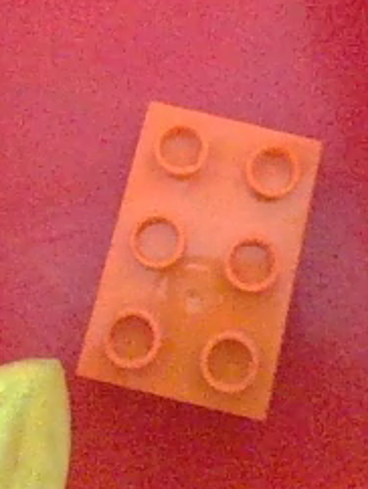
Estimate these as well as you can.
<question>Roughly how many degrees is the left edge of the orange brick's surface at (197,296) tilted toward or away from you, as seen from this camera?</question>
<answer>1 deg away from me</answer>
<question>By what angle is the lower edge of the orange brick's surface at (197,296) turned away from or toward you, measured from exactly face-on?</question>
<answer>1 deg toward me</answer>
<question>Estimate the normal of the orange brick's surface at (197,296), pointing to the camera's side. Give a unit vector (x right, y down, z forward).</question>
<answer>x=-0.03, y=-0.07, z=-1.00</answer>
